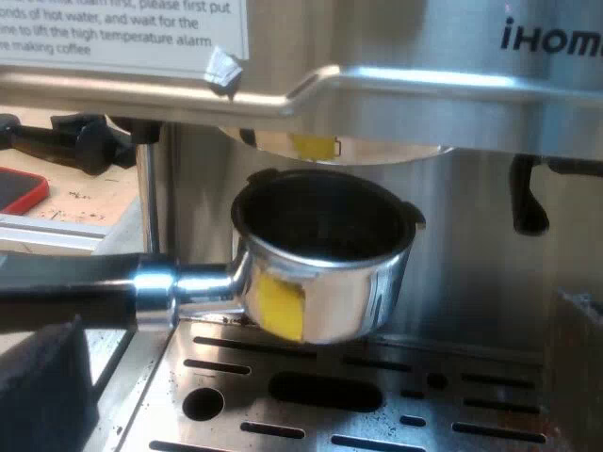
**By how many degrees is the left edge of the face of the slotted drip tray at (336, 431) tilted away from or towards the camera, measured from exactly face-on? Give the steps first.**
Normal (right, down, forward): [0.02, -0.84, -0.55]
Result: Towards by 4°

